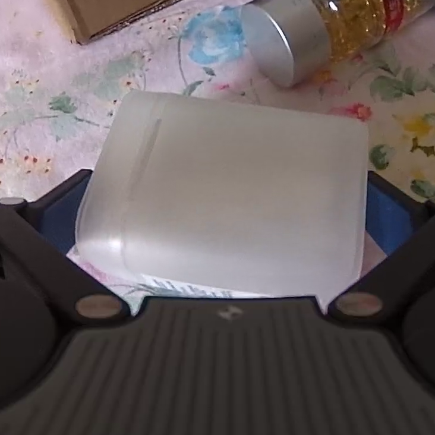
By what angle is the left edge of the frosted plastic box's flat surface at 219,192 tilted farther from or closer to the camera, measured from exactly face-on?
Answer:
0 degrees
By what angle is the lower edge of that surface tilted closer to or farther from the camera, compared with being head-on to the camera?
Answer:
closer by 25 degrees
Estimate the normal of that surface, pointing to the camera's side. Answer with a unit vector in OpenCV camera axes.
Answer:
(-0.01, -0.37, -0.93)
